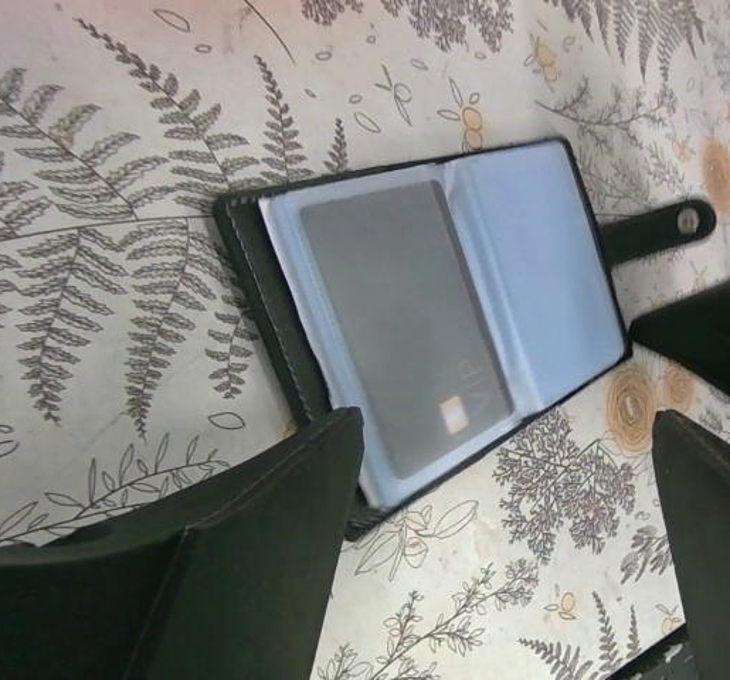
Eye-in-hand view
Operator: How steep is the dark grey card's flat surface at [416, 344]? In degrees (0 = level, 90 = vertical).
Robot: 2 degrees
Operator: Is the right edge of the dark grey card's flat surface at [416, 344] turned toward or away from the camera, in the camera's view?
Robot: Away
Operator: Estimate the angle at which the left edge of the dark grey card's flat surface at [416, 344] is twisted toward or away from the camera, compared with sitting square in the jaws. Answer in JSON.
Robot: {"direction": "toward", "degrees": 41}
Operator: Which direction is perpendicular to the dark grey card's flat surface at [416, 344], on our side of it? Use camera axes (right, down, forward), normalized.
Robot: (0.46, -0.11, -0.88)
